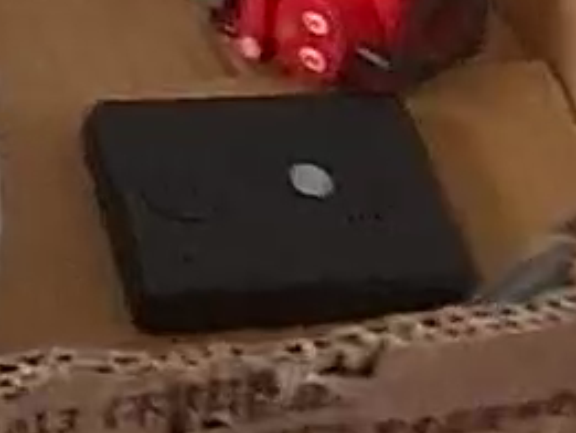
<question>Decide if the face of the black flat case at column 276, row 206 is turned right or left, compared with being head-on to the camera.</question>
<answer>right</answer>
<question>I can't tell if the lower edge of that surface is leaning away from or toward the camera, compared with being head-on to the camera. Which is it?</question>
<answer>toward</answer>
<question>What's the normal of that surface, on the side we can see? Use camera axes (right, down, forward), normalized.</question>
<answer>[0.24, -0.67, -0.70]</answer>
